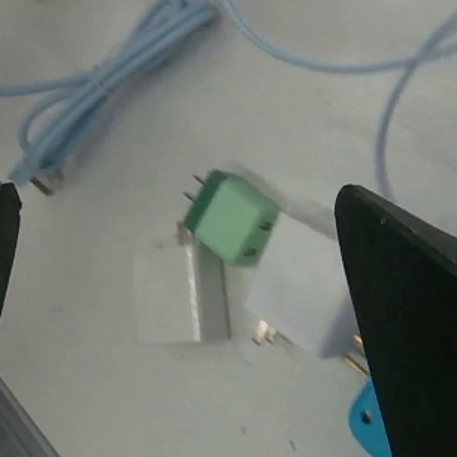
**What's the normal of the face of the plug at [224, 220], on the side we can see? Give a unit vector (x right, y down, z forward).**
(-0.53, -0.05, -0.85)

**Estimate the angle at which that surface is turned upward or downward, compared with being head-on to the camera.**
4° up.

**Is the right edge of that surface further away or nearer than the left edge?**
Nearer.

